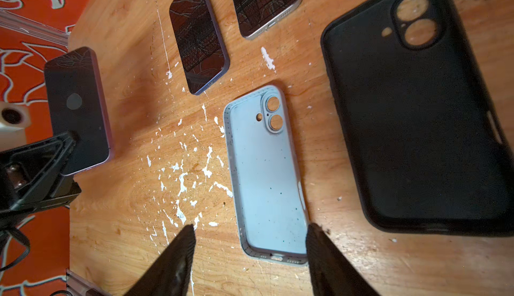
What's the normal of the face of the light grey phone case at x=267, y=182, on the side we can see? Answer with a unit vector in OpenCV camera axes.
x=-0.53, y=0.04, z=-0.85
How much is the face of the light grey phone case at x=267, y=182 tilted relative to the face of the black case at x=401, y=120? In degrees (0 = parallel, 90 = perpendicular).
1°.
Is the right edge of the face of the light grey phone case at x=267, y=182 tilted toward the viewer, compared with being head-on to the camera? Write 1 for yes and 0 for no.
1
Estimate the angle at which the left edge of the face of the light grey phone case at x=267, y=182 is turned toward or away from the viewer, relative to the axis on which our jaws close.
Away by 34°.
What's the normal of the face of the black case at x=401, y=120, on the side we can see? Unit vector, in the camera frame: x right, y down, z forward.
x=-0.54, y=0.04, z=-0.84
